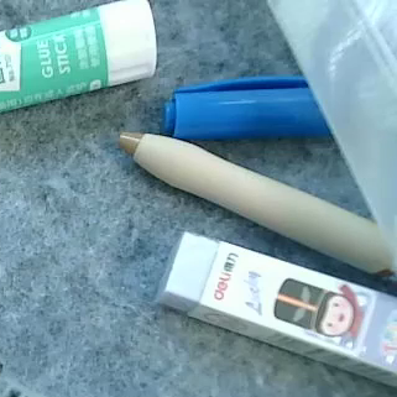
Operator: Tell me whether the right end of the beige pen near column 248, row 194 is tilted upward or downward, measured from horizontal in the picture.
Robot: down
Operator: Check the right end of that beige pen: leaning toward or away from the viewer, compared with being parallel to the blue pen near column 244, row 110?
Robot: toward
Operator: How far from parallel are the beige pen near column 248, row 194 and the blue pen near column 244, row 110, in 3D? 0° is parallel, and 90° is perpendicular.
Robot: 29 degrees
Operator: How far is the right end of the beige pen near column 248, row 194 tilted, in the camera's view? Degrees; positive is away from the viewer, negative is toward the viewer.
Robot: 4
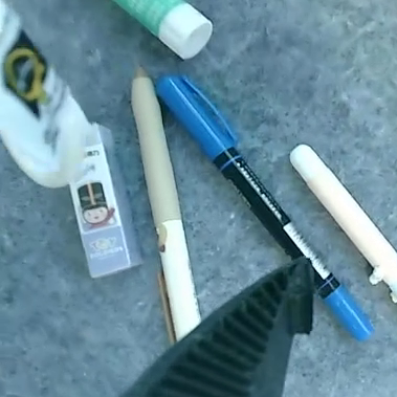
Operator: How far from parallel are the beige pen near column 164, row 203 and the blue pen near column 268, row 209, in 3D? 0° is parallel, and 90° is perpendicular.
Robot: 26 degrees
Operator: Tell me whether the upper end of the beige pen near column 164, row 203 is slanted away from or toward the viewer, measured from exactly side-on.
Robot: away
